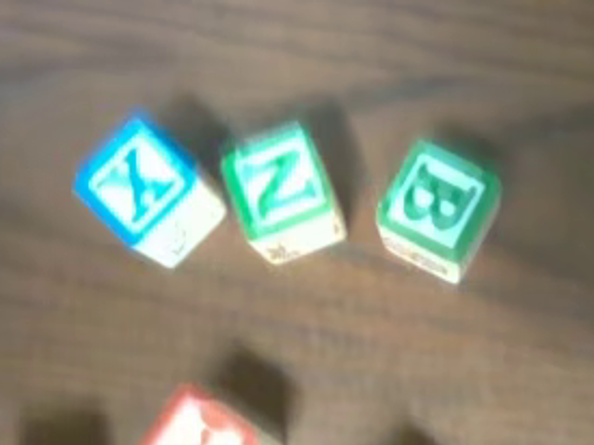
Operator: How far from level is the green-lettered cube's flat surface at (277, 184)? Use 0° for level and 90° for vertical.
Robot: 0 degrees
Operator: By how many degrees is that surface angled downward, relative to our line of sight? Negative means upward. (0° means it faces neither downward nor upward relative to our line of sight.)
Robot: -20
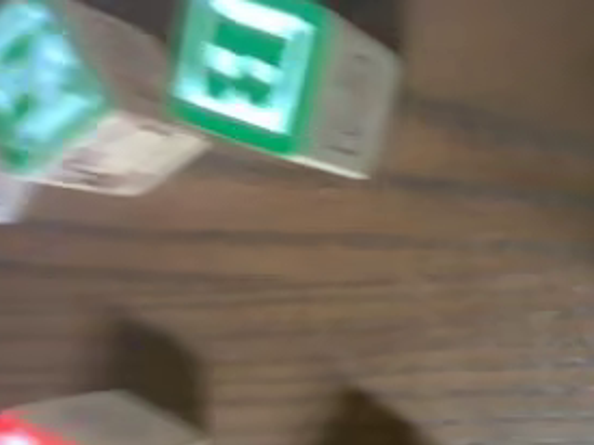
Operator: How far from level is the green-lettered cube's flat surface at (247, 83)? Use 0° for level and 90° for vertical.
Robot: 1 degree
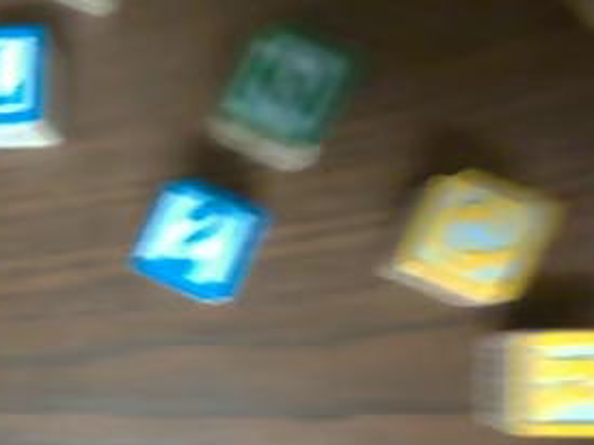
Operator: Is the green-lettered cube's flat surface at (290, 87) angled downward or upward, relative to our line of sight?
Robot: up
